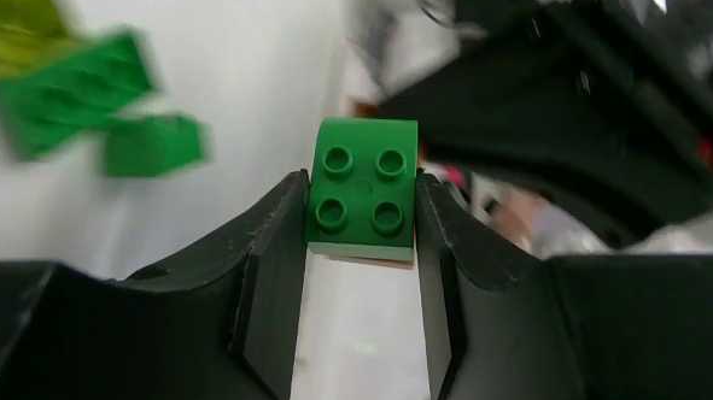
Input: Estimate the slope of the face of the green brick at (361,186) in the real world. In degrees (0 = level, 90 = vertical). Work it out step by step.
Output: Normal (right, down, forward): x=-0.05, y=-0.24, z=-0.97
Up: x=0.94, y=0.02, z=-0.35
Result: 73 degrees
